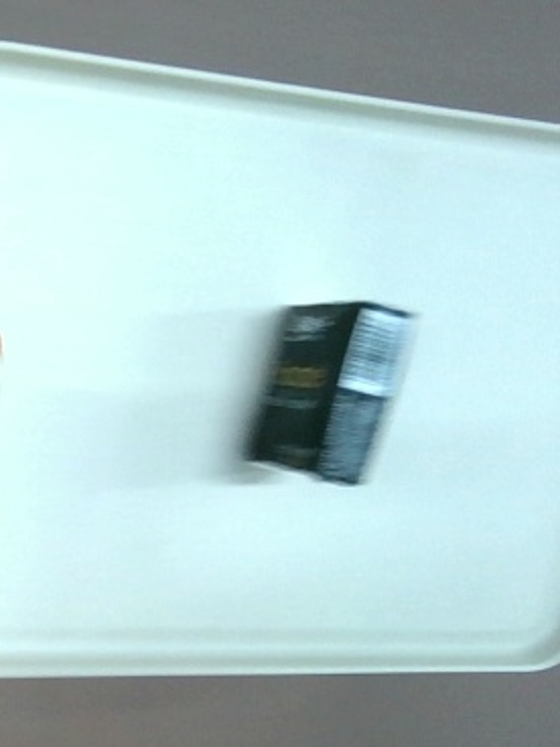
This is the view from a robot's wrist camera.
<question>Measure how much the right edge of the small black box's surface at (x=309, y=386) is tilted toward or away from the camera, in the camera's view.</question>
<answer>51 deg toward</answer>
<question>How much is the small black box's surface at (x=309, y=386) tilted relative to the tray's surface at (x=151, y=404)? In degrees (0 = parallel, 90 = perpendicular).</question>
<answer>88 deg</answer>
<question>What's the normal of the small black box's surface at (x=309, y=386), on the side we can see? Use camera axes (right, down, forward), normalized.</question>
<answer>x=-0.78, y=-0.20, z=-0.59</answer>
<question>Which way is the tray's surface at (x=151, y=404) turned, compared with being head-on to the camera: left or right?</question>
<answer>Right</answer>
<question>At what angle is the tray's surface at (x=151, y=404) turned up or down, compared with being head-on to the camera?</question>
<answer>6 deg down</answer>
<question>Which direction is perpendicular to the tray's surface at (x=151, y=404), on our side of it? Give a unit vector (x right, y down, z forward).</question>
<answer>x=0.57, y=0.06, z=-0.82</answer>
